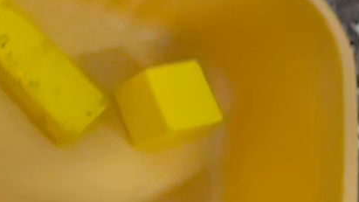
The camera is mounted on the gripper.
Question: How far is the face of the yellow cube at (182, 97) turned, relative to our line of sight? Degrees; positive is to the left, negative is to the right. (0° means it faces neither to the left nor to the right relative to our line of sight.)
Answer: -35

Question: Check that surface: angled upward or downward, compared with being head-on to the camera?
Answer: Upward.

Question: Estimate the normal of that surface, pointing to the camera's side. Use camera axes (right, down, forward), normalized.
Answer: [0.54, -0.33, -0.78]

